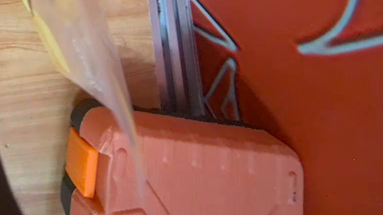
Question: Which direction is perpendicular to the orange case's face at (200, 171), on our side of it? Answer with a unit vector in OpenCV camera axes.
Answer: (0.63, 0.27, -0.72)

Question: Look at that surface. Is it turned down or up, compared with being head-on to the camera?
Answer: down

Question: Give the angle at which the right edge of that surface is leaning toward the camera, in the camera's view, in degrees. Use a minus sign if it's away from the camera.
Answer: -42

